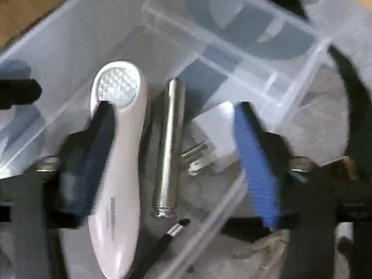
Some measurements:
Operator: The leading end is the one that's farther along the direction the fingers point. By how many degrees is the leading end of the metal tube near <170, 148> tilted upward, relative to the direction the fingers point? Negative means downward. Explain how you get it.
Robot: Ends: upper <176, 78>; lower <164, 218>
Axis, lower to upper (right, down, forward): [0.06, -0.94, 0.33]
Fingers: [-0.04, -0.57, 0.82]
Result: 36
